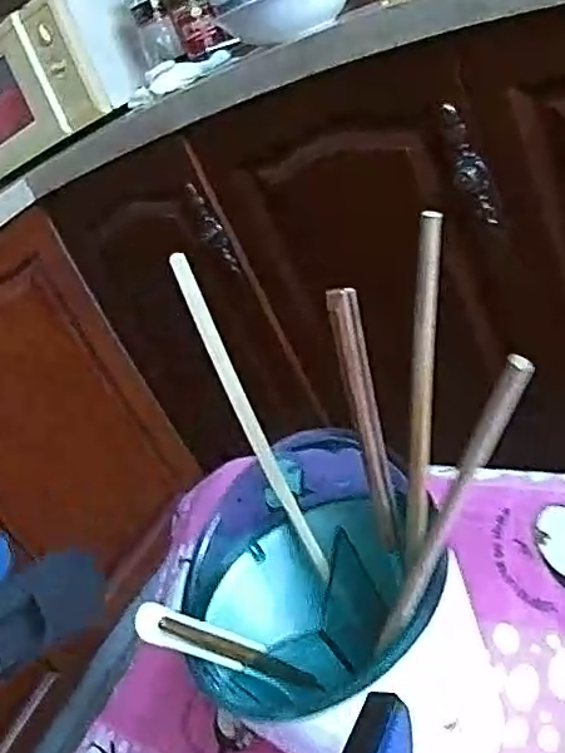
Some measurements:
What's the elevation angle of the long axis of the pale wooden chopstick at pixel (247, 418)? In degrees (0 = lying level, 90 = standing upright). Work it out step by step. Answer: Ends: lower (327, 581); upper (175, 252)
Axis, upper to lower (right, down, forward): x=0.41, y=0.90, z=0.13
Up: x=-0.45, y=-0.79, z=-0.41
Result: 72°
